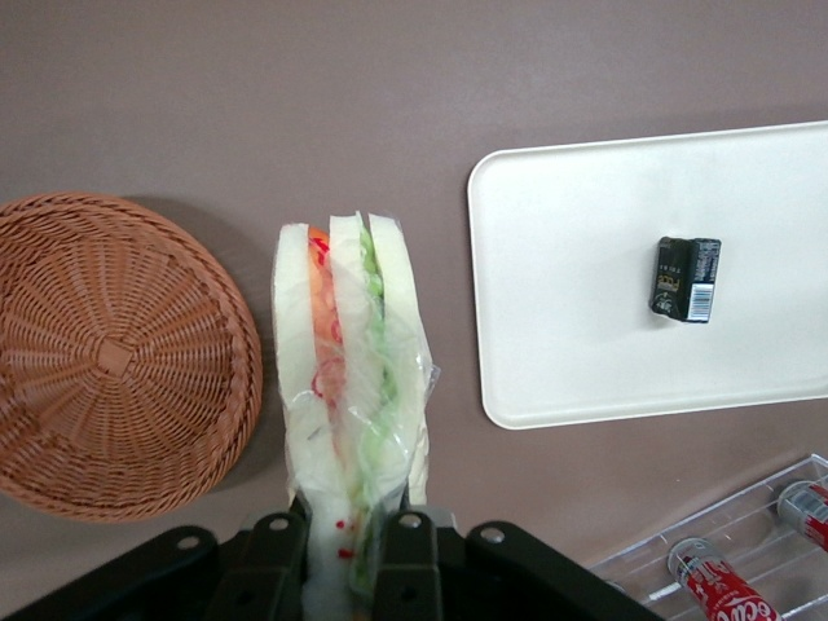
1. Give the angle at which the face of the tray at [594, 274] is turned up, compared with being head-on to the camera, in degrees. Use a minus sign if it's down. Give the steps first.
Normal (right, down, forward): (0.03, 0.19, -0.98)
Result: -8
